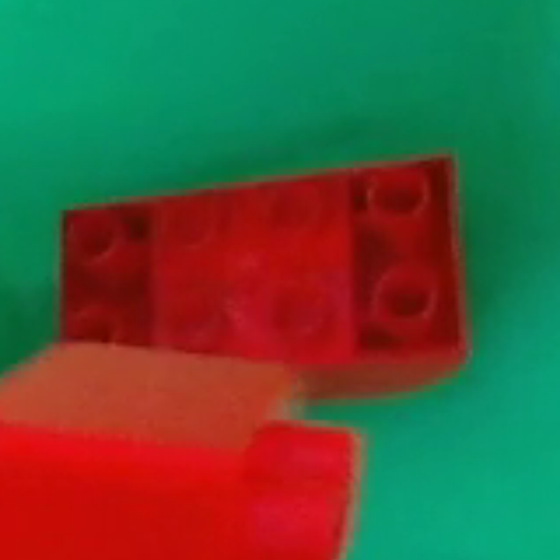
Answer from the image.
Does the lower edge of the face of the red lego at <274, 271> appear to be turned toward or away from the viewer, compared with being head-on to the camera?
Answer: Toward the viewer
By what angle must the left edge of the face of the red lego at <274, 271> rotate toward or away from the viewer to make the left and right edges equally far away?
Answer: Turn it toward the viewer by 10°
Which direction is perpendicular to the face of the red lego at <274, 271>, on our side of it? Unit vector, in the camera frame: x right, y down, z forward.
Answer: (-0.16, -0.30, -0.94)
